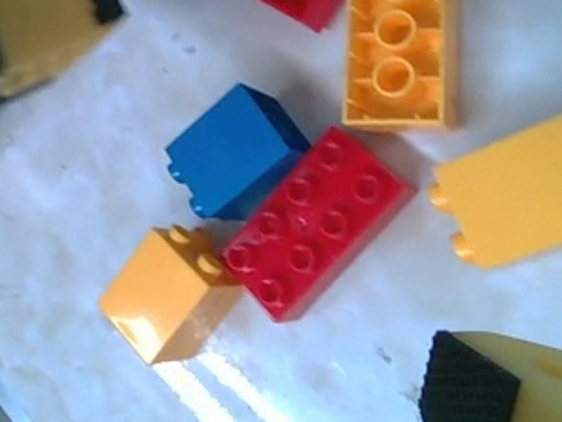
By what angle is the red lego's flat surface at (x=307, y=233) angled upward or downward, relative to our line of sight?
0°.

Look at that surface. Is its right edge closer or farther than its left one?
Closer.

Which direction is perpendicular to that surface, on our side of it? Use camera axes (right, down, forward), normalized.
(-0.34, -0.03, -0.94)

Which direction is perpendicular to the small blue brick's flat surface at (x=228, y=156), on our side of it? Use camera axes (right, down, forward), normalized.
(-0.38, -0.05, -0.92)

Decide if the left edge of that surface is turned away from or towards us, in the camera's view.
Away from us.

